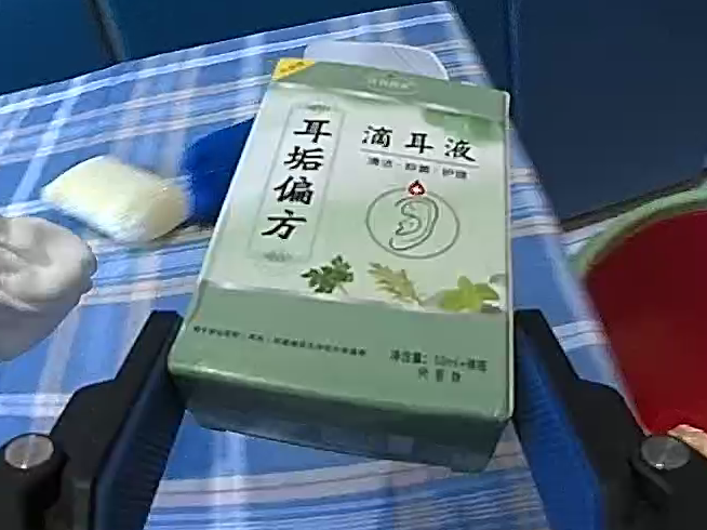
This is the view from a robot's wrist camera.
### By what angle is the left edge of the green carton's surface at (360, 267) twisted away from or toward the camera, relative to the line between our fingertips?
away by 1°

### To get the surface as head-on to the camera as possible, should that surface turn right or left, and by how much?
turn it left by 1°

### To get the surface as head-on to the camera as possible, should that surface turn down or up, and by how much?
turn it down by 34°

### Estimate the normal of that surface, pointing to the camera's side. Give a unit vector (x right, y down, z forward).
x=0.01, y=-0.57, z=-0.82

